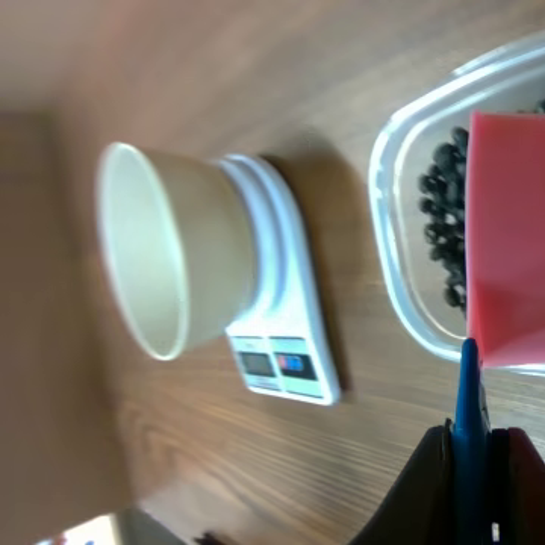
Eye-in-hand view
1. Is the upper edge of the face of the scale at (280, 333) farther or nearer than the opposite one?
Nearer
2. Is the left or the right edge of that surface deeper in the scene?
Left
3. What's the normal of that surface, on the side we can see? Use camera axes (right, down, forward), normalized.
x=-0.84, y=0.29, z=-0.45
